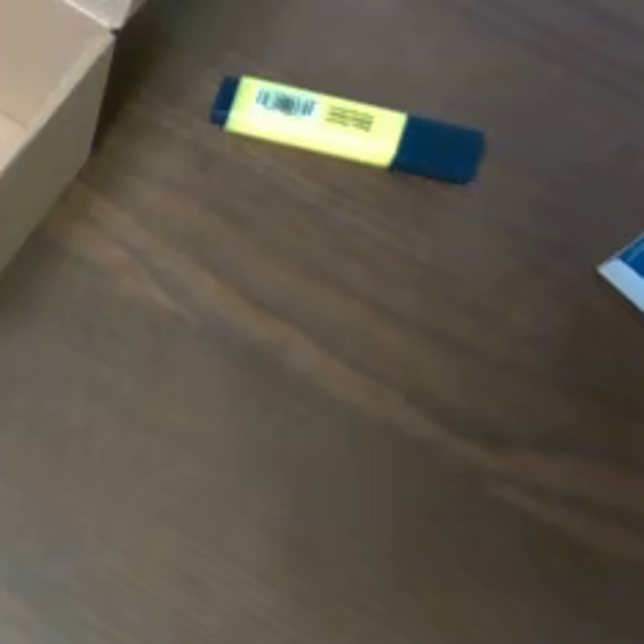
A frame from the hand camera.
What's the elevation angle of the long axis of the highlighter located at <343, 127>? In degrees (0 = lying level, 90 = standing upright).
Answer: 2°
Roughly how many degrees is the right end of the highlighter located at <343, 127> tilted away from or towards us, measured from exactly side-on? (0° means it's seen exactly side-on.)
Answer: Away from us by 7°
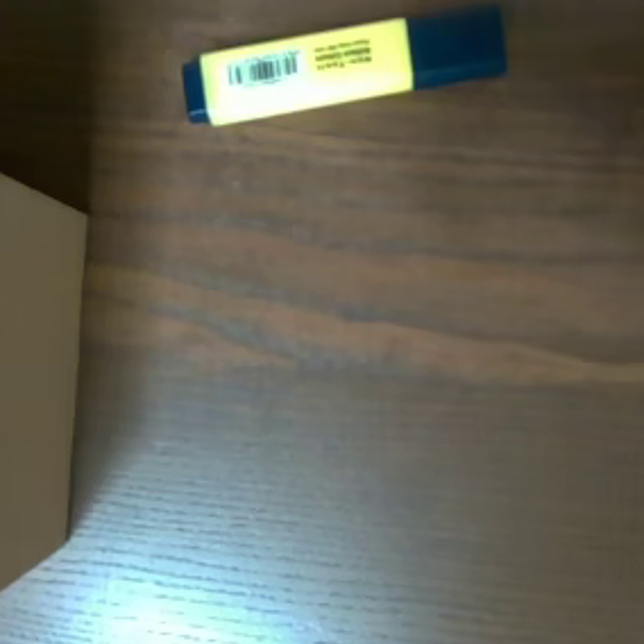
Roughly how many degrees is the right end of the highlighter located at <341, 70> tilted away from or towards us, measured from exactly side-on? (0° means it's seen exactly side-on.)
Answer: 0°
